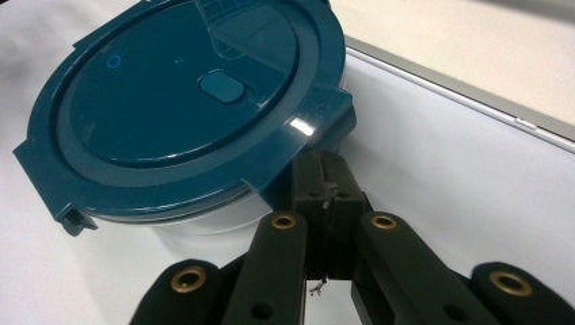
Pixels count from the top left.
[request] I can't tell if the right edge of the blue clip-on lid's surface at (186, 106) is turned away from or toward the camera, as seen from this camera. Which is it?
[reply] toward the camera
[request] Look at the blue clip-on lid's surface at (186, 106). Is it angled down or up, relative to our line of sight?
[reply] up
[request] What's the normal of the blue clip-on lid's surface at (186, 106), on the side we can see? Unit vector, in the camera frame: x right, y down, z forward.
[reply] [-0.15, -0.49, -0.86]
